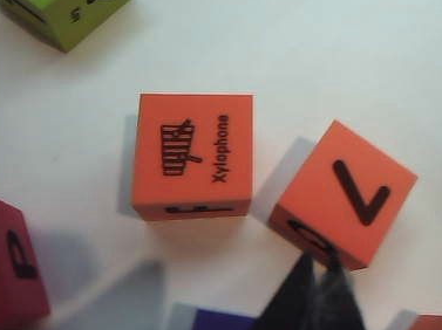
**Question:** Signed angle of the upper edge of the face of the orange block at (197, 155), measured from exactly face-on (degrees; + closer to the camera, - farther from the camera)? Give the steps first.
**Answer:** Normal (right, down, forward): x=0.00, y=-0.22, z=-0.98
Result: -14

